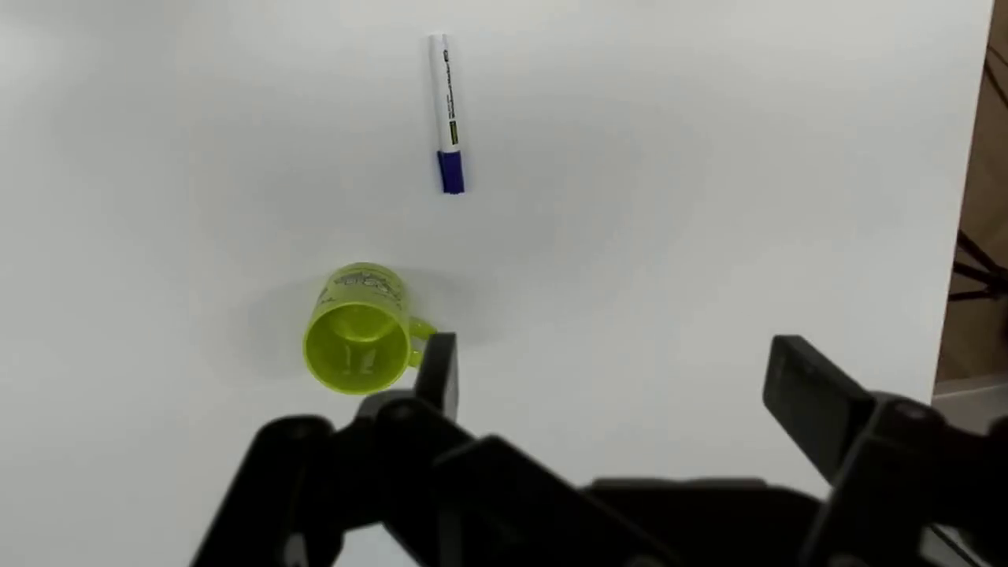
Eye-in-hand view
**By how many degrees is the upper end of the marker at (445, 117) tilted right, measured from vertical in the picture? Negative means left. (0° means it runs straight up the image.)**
-6

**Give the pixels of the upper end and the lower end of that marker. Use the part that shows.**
(437, 34) and (453, 194)

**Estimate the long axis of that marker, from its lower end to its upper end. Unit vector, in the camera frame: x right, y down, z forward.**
(-0.07, -0.96, -0.28)

